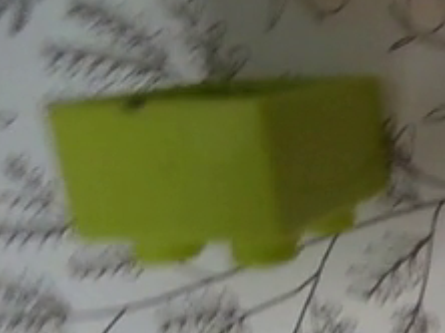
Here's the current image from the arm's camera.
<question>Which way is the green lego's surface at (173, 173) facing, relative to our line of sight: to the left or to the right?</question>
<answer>Left.</answer>
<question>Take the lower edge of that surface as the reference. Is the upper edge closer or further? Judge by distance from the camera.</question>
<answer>Closer.</answer>
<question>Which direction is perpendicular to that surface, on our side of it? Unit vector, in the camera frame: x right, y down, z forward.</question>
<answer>(-0.60, 0.23, -0.77)</answer>
